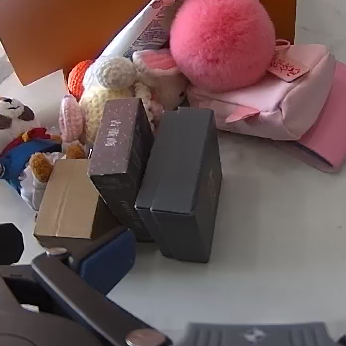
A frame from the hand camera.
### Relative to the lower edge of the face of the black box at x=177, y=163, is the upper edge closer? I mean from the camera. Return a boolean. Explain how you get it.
Normal (right, down, forward): [-0.22, -0.54, -0.81]
Result: False

